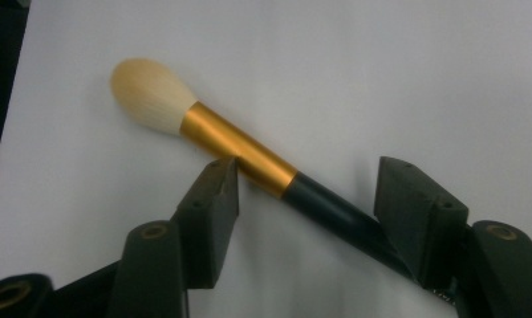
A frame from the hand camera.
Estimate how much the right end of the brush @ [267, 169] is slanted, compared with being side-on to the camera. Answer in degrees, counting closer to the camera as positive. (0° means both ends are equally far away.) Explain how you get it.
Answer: Ends: right [417, 266]; left [114, 69]
Axis, left to right (right, down, forward): x=0.83, y=0.54, z=-0.11
Result: 7
